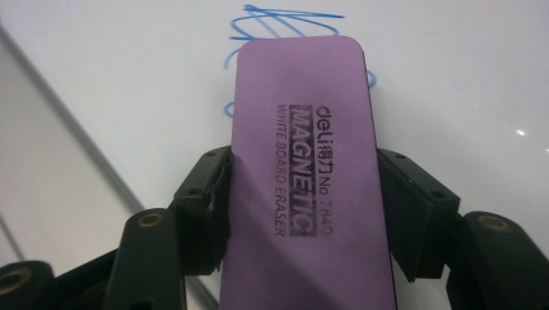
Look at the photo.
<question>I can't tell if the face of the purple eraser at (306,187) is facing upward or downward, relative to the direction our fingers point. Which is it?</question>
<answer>up</answer>
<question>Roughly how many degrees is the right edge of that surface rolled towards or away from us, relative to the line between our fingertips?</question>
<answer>6 deg towards</answer>
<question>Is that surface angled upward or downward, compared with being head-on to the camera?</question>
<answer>up</answer>
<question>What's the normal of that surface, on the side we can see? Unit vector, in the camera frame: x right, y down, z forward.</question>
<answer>x=-0.09, y=-0.33, z=-0.94</answer>
